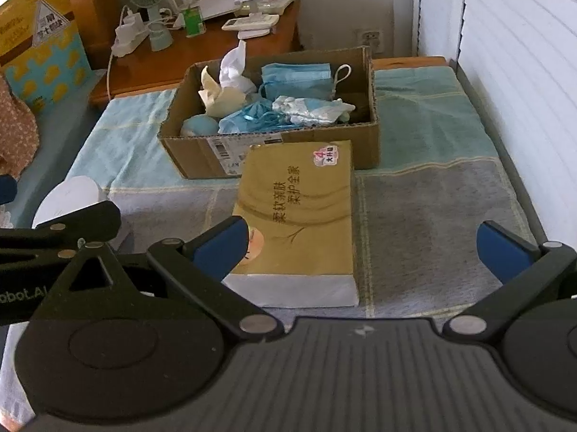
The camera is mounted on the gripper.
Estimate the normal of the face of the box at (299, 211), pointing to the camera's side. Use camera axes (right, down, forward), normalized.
x=-0.19, y=-0.57, z=-0.80

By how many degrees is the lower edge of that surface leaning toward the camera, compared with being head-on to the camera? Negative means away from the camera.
36

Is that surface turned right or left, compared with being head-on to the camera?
Left

